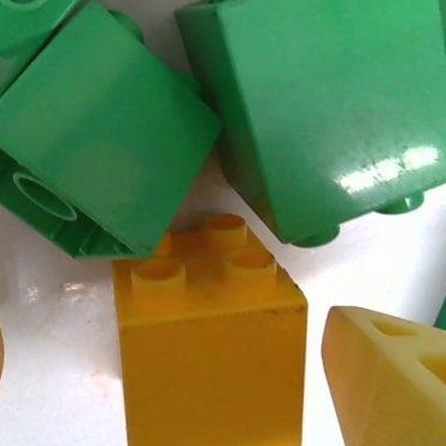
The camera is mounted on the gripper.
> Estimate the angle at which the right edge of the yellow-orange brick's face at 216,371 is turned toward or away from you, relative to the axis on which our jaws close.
away by 7 degrees
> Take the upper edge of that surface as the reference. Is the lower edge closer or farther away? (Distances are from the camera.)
farther away
